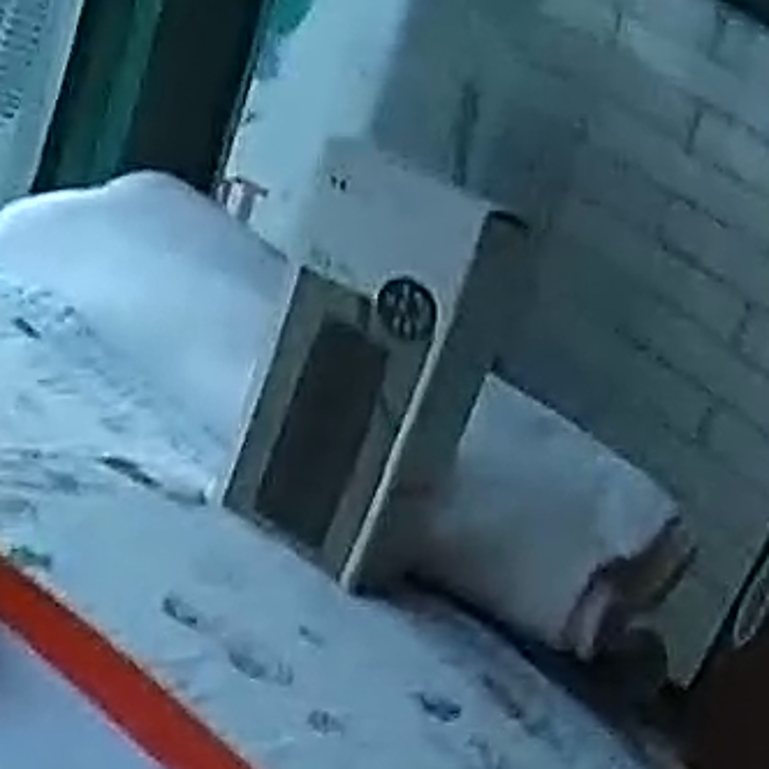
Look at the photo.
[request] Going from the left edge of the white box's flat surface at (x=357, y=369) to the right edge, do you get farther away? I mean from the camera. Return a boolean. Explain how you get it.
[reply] Normal (right, down, forward): (-0.35, 0.03, -0.94)
Result: False
